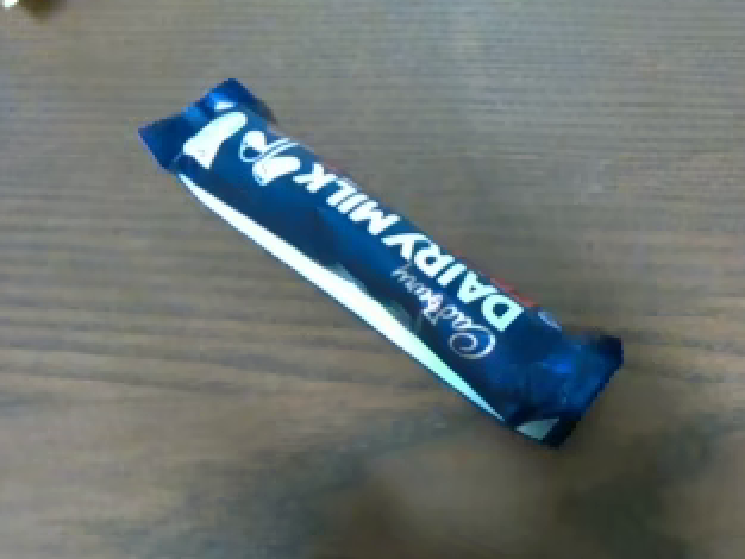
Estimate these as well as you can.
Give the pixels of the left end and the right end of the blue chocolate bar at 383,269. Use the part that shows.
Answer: 160,103 and 582,417
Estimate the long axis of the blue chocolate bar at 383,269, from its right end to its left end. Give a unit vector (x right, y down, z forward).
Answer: [-0.72, -0.55, 0.42]
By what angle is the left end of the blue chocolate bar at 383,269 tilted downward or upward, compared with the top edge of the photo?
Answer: 37° up
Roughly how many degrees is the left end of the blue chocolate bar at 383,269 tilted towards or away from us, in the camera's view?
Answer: 28° away
